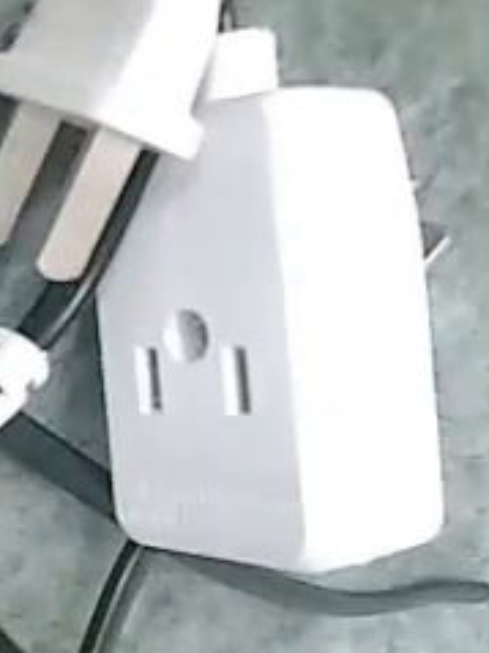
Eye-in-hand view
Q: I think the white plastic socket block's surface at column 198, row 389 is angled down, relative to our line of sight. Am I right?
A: Yes
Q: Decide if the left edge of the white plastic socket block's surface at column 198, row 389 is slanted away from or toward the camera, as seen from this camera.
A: Away
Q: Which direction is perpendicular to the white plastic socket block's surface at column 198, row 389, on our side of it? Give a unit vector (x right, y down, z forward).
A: (-0.41, 0.27, -0.87)
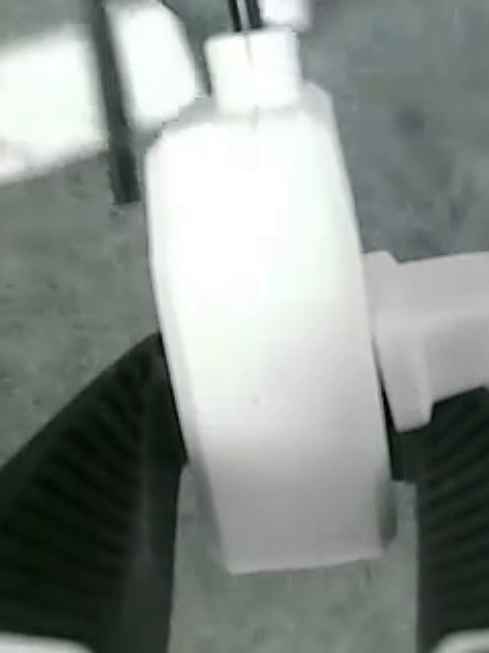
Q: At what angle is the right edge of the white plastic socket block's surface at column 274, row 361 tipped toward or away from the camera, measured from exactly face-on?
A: 2 degrees toward
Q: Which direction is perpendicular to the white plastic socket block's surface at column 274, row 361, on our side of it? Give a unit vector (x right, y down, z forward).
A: (-0.06, 0.23, -0.97)
